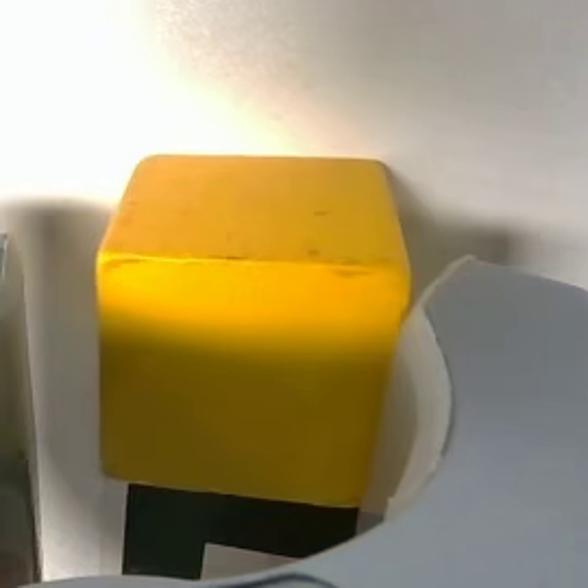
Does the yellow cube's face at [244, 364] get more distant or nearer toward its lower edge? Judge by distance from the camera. more distant
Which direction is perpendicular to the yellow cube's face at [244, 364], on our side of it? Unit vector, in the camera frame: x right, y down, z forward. x=0.02, y=0.44, z=-0.90
